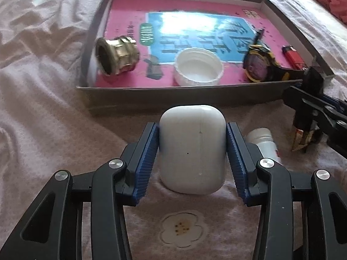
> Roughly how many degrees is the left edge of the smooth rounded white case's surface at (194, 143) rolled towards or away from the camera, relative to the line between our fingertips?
2 deg away from the camera
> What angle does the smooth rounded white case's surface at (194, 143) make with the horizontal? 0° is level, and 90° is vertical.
22 deg
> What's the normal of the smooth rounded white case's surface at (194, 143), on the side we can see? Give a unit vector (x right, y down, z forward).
[-0.12, -0.13, -0.98]
